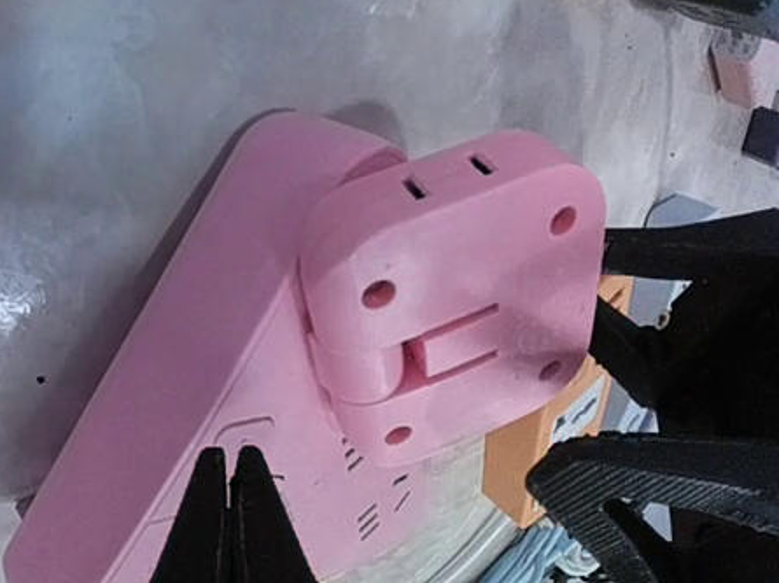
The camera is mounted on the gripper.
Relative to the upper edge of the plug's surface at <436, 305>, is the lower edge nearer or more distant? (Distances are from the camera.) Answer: more distant
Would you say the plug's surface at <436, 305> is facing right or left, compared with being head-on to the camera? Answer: right
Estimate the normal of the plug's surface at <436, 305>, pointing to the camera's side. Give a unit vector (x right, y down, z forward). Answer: [0.36, 0.56, -0.75]
